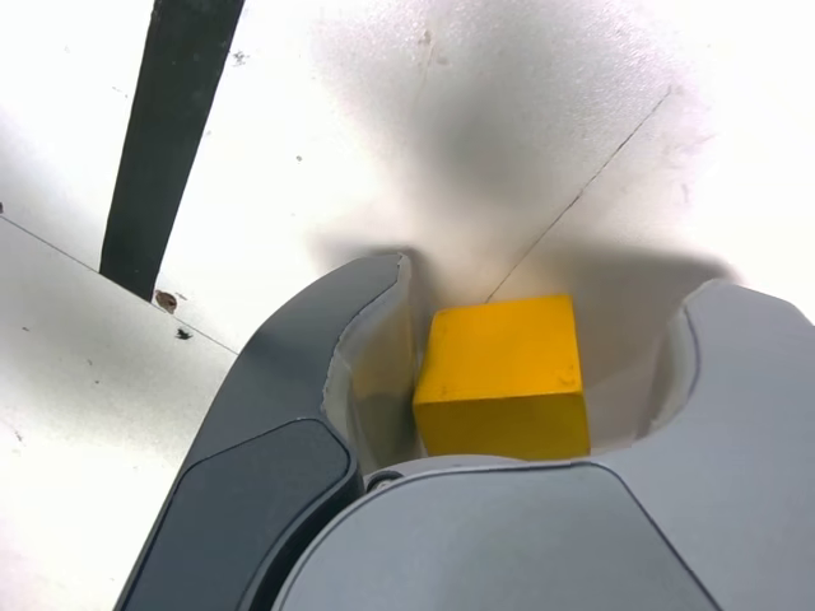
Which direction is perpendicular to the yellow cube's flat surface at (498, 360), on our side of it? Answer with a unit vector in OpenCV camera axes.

x=-0.26, y=-0.82, z=-0.52

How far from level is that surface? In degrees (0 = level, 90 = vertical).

90 degrees

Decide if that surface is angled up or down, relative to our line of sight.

up

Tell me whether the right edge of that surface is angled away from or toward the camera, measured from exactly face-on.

toward

